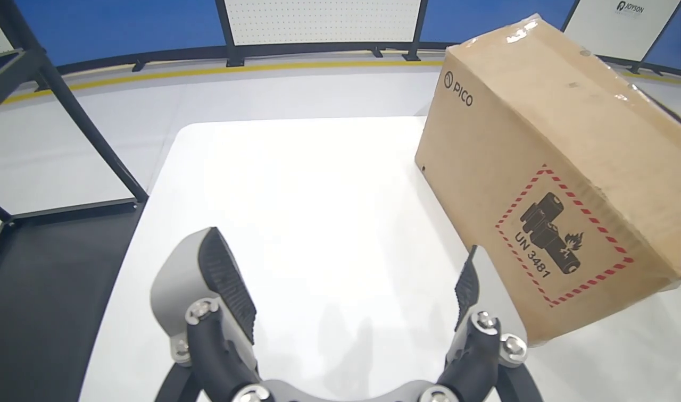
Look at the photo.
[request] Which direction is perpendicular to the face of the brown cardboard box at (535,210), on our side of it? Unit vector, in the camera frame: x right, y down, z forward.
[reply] x=-0.97, y=0.17, z=-0.17
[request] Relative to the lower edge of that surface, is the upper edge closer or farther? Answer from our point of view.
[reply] Closer
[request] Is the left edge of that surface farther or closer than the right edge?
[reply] Farther
